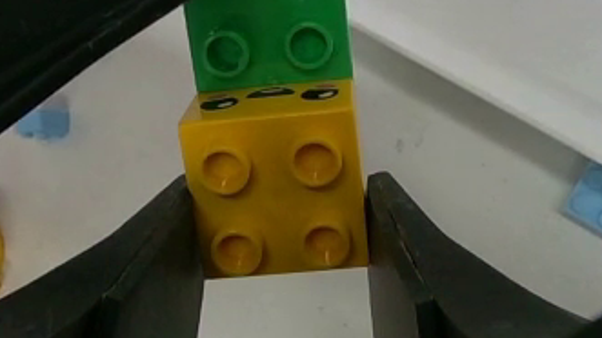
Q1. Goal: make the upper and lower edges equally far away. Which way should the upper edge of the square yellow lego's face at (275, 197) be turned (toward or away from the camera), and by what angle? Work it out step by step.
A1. Normal (right, down, forward): [-0.07, 0.31, -0.95]
Result: turn it away from the camera by 20 degrees

